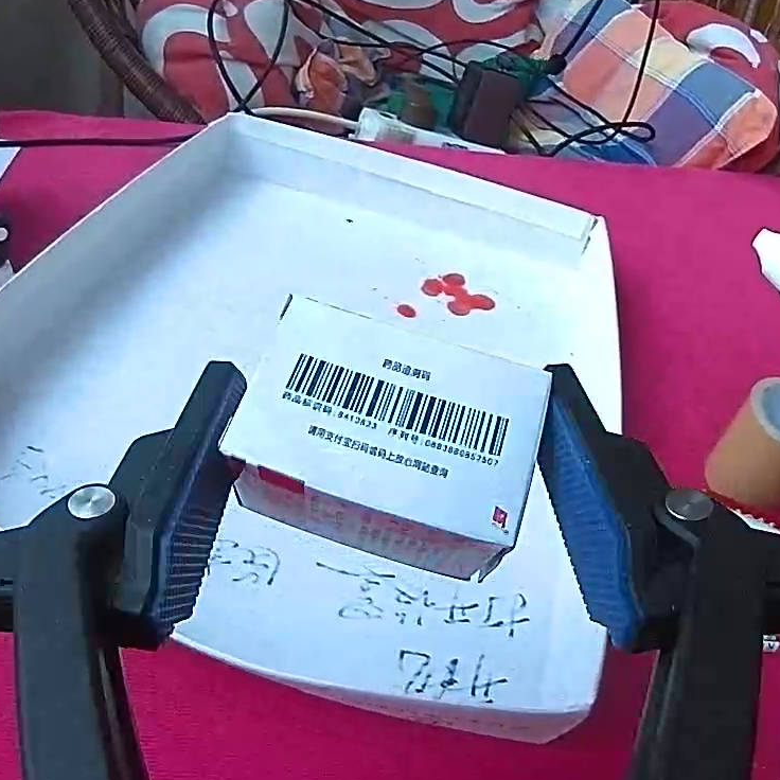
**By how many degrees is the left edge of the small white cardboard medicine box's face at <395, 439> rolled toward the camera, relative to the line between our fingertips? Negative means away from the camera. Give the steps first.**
Normal (right, down, forward): [0.11, -0.41, -0.91]
Line between the fingertips: [1.00, 0.00, 0.02]
Result: 5

